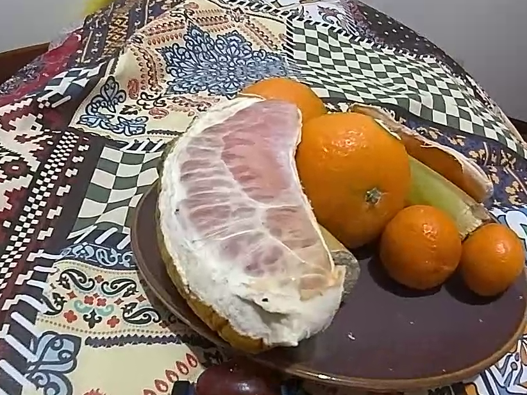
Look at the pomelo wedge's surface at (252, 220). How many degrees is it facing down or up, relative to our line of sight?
42 degrees up
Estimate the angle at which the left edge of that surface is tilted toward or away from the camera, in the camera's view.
6 degrees toward the camera
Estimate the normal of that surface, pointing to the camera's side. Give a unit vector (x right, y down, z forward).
[0.10, -0.71, -0.70]
